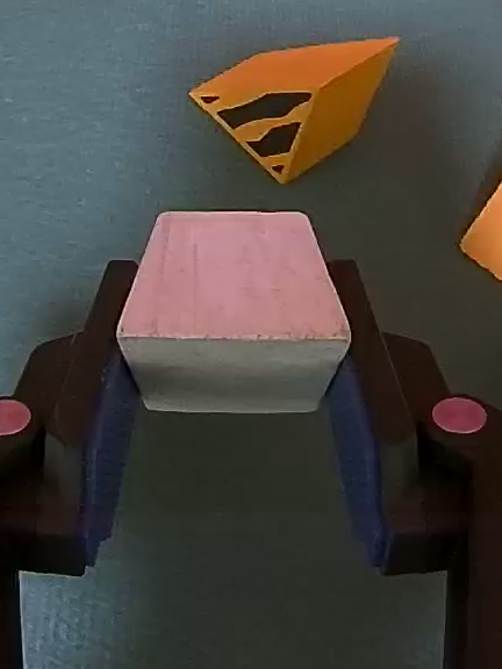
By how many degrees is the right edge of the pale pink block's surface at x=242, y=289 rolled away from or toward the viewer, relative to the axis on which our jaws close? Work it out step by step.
Normal (right, down, forward): [0.06, -0.83, -0.55]
Line between the fingertips: [1.00, 0.00, 0.03]
Result: Away from the viewer by 2 deg.
